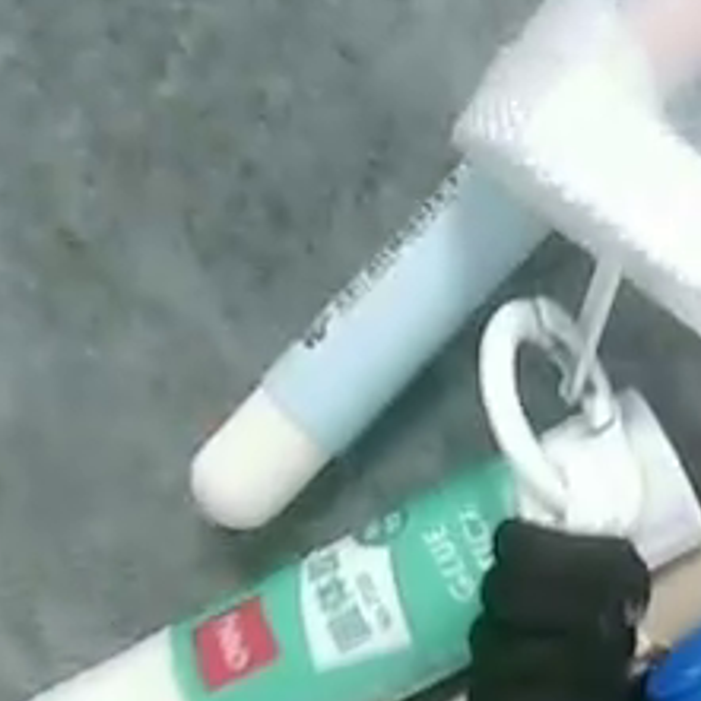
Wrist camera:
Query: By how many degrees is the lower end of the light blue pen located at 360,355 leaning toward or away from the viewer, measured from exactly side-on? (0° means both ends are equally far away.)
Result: 6° away from the viewer
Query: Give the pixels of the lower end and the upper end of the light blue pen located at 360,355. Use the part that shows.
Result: 210,518 and 511,190
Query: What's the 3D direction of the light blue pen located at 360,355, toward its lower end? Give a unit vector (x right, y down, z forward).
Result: (-0.67, 0.73, 0.11)
